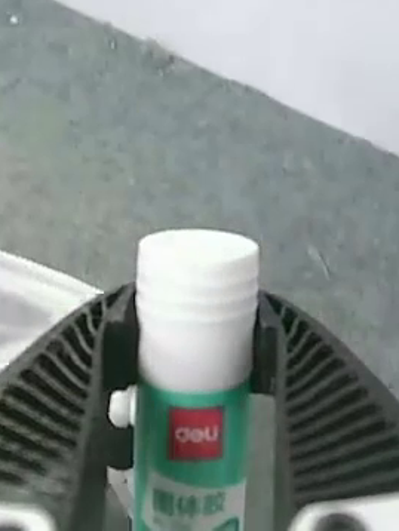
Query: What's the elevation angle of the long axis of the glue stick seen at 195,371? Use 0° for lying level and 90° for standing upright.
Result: 54°.
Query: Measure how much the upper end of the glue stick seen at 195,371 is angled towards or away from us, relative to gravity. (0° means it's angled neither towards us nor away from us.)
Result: 36° away from us.
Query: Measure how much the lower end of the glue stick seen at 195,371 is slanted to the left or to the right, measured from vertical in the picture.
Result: 1° to the left.
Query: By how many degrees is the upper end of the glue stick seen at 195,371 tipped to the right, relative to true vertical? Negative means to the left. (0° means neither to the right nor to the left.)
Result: 5
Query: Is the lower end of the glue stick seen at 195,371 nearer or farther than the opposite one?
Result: Farther.
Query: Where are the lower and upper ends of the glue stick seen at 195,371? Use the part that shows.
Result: 192,530 and 197,231
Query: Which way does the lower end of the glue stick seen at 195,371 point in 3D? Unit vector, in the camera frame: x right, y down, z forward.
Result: [-0.01, 0.95, 0.32]
